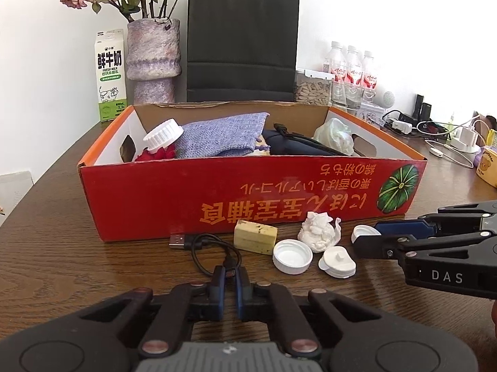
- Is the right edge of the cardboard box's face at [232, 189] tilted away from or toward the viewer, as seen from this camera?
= away
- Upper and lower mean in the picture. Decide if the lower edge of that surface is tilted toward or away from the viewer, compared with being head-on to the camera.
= away
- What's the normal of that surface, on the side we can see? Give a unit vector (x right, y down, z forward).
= [0.23, 0.52, -0.82]
